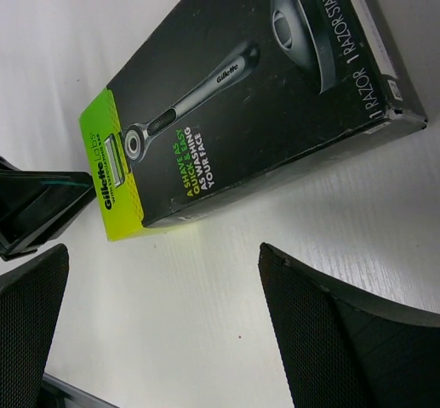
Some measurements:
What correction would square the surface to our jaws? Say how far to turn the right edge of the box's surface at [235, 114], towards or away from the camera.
turn it away from the camera by 47 degrees
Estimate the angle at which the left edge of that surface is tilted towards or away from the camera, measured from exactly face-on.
away by 36 degrees
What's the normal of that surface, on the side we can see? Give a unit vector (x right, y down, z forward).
[-0.61, 0.09, -0.78]
